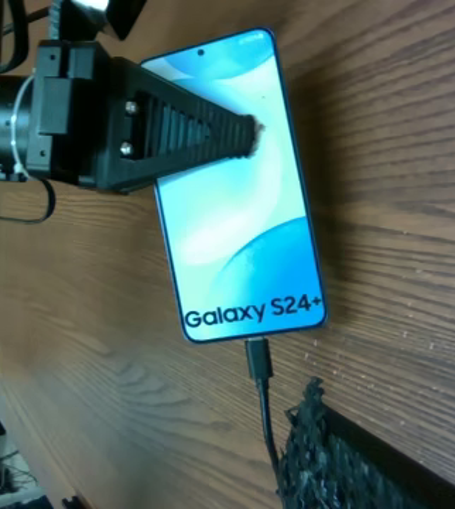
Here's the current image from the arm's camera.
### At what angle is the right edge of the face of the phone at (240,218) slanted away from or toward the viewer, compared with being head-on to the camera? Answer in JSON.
{"direction": "none", "degrees": 0}

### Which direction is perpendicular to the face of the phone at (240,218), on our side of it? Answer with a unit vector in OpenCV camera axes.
x=-0.03, y=0.04, z=-1.00

